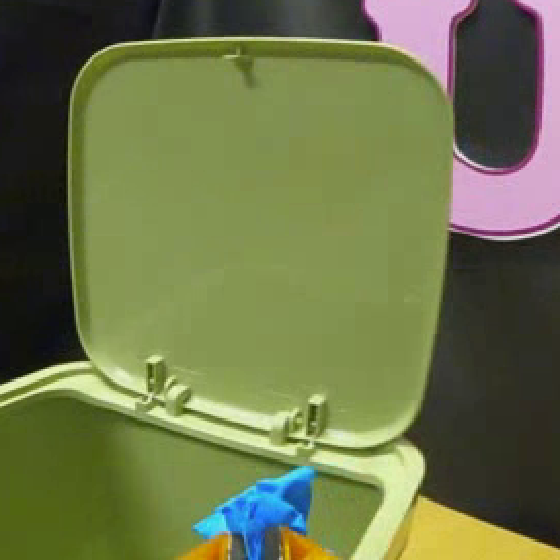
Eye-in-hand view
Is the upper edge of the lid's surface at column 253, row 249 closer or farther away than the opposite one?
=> Closer
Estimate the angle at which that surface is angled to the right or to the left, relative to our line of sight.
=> Left by 28 deg
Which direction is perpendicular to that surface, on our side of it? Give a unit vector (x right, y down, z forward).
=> [-0.43, 0.21, -0.88]
